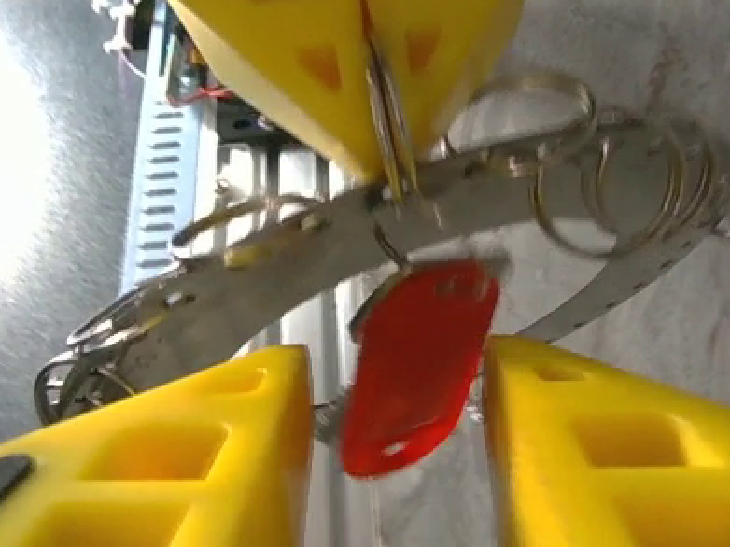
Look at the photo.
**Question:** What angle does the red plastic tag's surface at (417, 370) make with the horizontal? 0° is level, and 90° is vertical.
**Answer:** 53°.

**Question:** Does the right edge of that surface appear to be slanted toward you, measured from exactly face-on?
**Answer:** No.

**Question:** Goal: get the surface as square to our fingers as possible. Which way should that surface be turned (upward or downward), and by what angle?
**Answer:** Turn it 7° down.

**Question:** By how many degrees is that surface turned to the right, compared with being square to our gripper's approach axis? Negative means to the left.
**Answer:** 11

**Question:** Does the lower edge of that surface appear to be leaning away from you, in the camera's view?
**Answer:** Yes.

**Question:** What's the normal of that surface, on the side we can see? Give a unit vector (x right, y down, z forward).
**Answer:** x=0.17, y=0.52, z=-0.84

